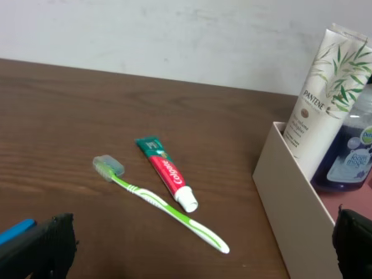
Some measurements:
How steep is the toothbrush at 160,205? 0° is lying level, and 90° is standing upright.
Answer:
0 deg
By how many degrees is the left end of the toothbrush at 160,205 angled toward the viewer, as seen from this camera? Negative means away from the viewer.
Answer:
-22
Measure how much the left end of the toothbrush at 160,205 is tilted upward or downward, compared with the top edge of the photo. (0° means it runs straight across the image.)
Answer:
upward by 33 deg
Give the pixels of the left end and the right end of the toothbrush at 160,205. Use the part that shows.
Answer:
92,160 and 230,249
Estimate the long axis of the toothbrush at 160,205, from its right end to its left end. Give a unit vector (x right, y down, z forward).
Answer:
(-0.82, -0.42, 0.38)
